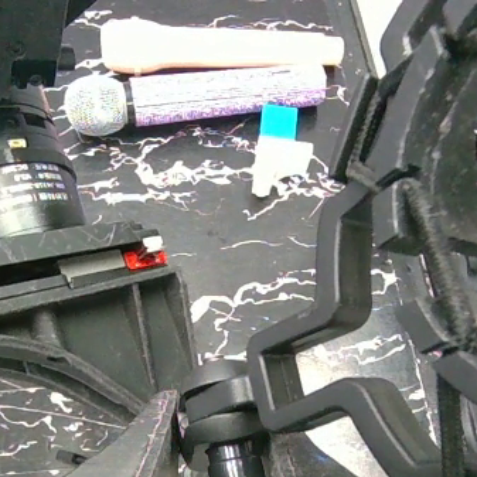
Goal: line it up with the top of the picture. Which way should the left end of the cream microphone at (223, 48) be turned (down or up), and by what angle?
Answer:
turn it down by 1°
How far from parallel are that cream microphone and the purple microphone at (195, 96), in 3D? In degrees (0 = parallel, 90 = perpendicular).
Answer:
9°
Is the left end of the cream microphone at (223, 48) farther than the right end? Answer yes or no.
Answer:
no
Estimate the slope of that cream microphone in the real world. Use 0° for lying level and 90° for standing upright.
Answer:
3°
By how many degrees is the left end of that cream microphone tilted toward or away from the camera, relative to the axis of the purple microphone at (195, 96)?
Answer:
away by 7°
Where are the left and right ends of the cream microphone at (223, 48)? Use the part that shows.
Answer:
(101, 46) and (343, 52)
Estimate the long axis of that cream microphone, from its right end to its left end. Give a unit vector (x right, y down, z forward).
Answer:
[-0.98, 0.03, -0.19]
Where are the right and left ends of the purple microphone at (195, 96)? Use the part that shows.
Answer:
(325, 81) and (66, 111)
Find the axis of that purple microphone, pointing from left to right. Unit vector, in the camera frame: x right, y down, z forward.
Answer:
[0.95, -0.16, 0.27]
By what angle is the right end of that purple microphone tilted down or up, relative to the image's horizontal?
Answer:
up by 7°
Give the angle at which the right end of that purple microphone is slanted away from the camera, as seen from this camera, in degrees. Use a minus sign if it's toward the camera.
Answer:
14
